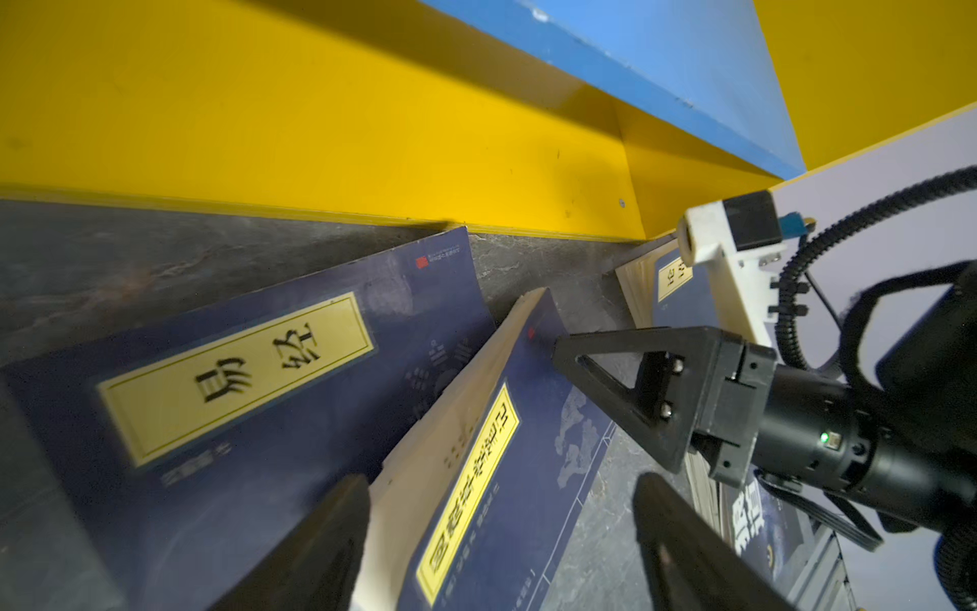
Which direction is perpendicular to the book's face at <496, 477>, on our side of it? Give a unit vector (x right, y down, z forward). x=0.76, y=-0.04, z=-0.65
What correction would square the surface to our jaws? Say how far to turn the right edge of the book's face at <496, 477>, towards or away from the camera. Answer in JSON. {"turn": "towards", "degrees": 50}
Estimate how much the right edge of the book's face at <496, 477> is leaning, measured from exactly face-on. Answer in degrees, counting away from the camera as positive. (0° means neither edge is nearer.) 53
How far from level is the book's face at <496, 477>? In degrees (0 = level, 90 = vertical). 18 deg
